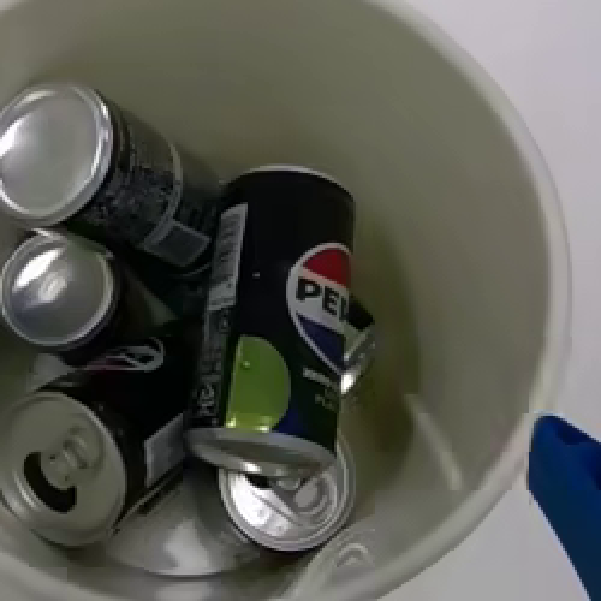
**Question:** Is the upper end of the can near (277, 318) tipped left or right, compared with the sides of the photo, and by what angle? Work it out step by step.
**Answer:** Ends: upper (296, 167); lower (256, 473)
Result: 7 degrees right

